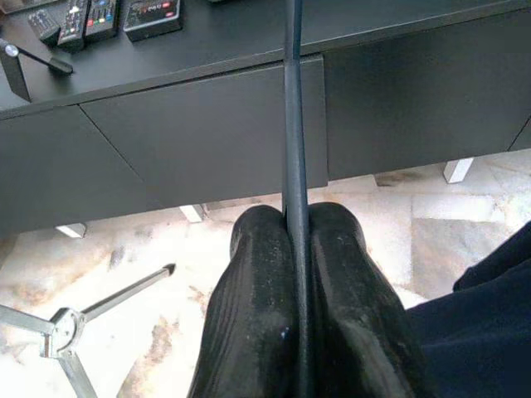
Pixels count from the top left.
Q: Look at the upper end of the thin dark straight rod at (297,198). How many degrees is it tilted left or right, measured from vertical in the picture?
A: 3° left
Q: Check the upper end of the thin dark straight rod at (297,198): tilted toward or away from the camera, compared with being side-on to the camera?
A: away from the camera
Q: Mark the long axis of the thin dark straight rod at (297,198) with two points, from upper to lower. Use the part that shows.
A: (287,0) and (307,397)
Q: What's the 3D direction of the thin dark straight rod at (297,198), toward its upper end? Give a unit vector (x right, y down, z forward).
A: [0.01, -0.84, 0.54]
